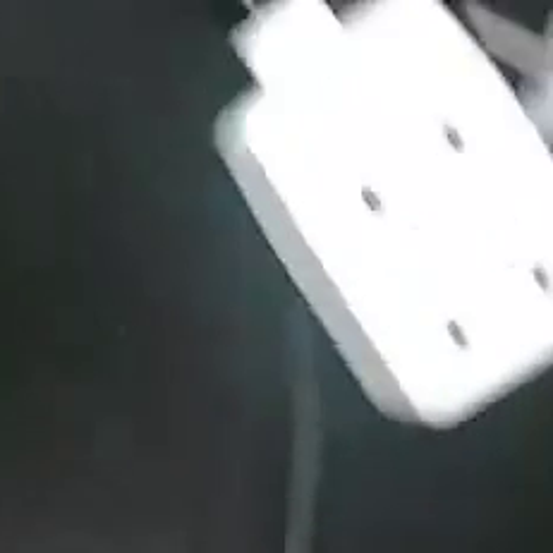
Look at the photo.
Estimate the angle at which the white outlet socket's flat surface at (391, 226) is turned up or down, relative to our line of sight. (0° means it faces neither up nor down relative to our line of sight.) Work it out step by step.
Normal (right, down, forward): [0.32, 0.04, -0.95]
Result: 0°
